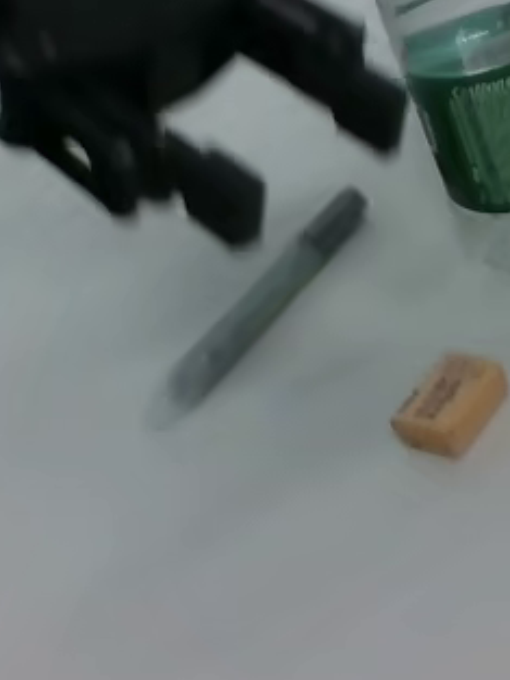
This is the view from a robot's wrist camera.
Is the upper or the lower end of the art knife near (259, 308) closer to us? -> the lower end
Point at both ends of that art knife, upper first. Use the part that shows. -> (362, 193) and (154, 424)
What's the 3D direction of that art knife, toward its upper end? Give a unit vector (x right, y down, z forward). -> x=0.59, y=-0.67, z=0.45
